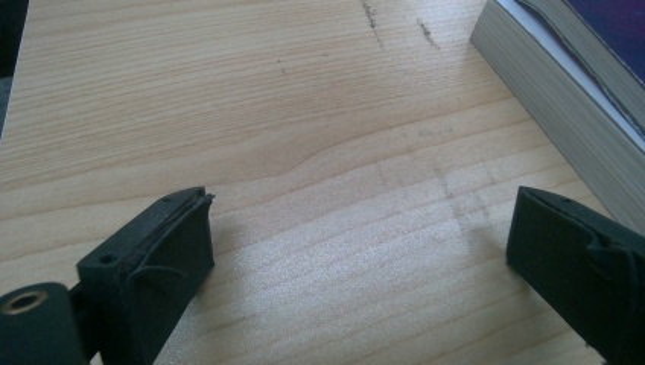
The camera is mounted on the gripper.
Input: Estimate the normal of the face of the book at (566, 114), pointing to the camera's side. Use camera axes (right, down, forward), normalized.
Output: x=-0.94, y=0.29, z=-0.19
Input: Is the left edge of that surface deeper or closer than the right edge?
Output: deeper
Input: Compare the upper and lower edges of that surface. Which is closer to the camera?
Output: upper
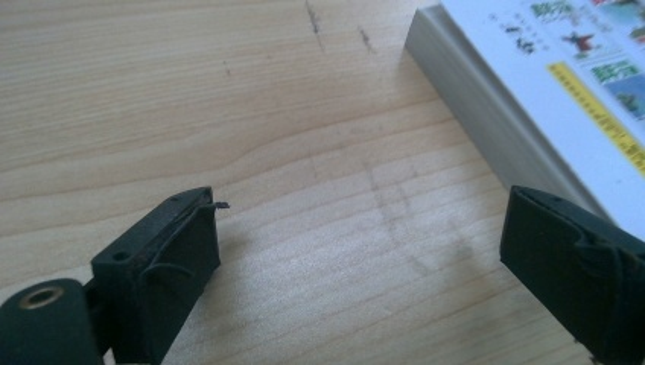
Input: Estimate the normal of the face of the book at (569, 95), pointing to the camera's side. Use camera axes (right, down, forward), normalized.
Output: x=0.14, y=-0.47, z=-0.87
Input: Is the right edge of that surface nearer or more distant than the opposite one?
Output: more distant
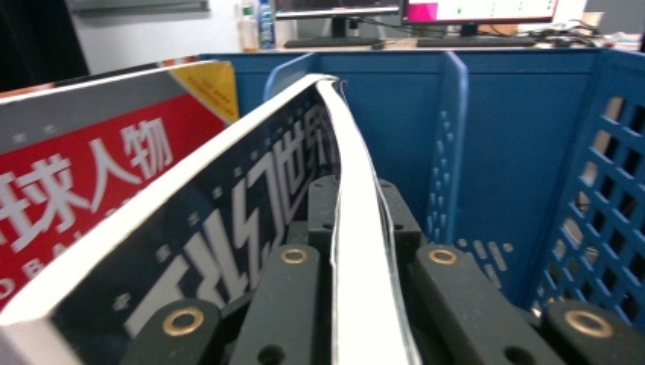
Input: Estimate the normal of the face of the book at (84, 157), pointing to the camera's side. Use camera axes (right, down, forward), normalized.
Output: x=0.97, y=-0.04, z=-0.24
